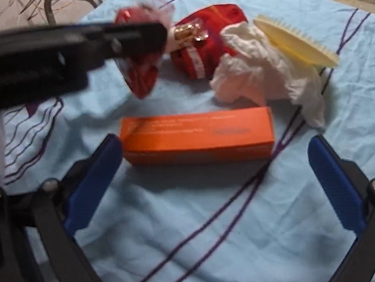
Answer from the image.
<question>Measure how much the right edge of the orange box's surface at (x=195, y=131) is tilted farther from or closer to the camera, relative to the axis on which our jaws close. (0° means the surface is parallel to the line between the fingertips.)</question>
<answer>Closer to the camera by 6 deg.</answer>
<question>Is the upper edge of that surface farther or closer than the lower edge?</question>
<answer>Farther.</answer>
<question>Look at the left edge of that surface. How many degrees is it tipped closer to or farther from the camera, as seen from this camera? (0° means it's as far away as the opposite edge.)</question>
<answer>Farther from the camera by 11 deg.</answer>
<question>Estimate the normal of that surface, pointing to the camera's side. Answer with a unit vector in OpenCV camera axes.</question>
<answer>(-0.20, -0.42, -0.89)</answer>
